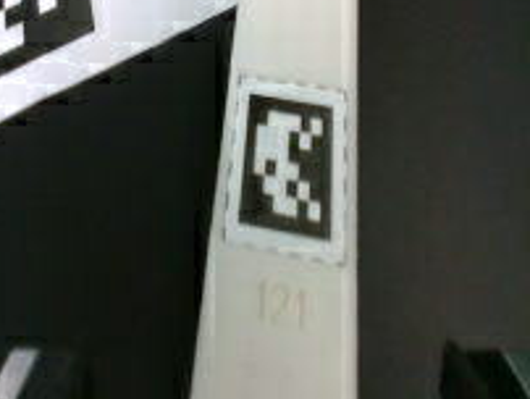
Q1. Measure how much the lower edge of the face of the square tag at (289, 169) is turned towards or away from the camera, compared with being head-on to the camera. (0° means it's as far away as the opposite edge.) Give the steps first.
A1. Normal (right, down, forward): x=0.02, y=-0.50, z=-0.87
Result: Towards by 32°.

